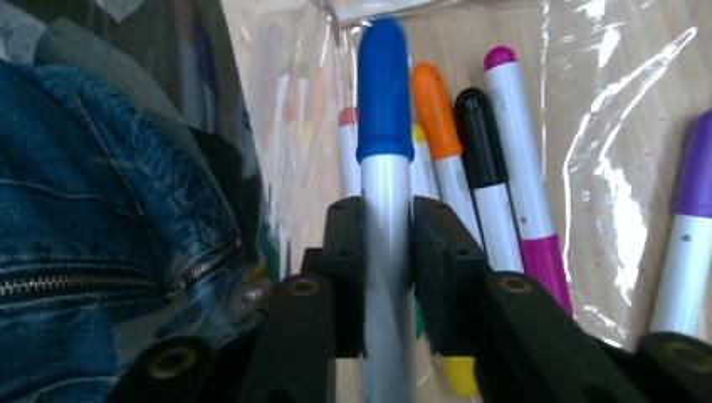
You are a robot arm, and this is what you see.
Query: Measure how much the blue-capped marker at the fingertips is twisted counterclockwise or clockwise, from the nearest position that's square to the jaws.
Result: clockwise by 1 deg
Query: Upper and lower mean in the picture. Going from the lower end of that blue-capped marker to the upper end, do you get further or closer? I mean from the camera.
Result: further
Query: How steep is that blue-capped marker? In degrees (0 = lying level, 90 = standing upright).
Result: 17 deg
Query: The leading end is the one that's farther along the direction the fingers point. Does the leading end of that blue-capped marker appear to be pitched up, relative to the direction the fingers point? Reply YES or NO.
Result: YES
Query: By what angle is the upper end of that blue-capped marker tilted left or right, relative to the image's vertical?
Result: 0 deg
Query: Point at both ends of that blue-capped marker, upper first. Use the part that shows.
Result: <386, 19> and <388, 402>
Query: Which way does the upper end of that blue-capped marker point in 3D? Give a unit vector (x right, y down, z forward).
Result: x=0.02, y=-0.97, z=0.24
